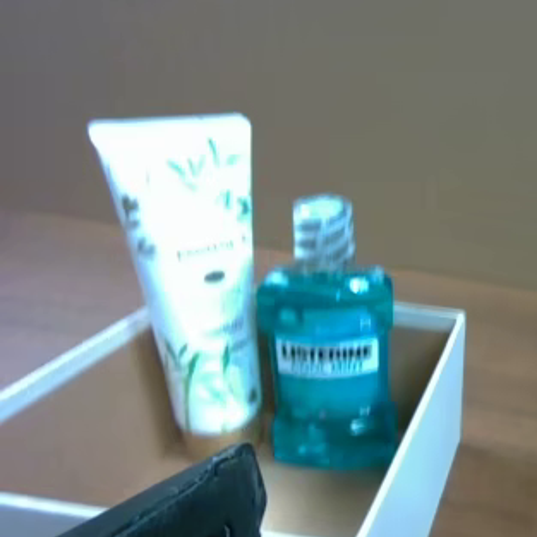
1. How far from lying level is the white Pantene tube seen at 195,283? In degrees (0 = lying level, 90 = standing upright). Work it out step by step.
Ends: upper 166,116; lower 224,446
Axis, lower to upper (right, down, forward): x=-0.11, y=-0.94, z=-0.32
Up: x=-0.08, y=-0.92, z=-0.38
Result: 86 degrees.
